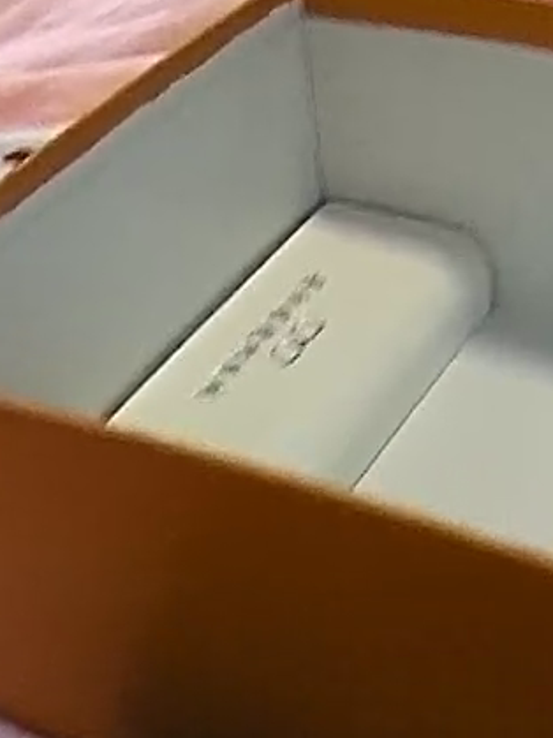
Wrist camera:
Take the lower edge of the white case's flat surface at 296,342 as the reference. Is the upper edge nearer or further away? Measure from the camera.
Further away.

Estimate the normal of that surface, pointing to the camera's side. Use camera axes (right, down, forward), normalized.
(-0.04, -0.77, -0.64)

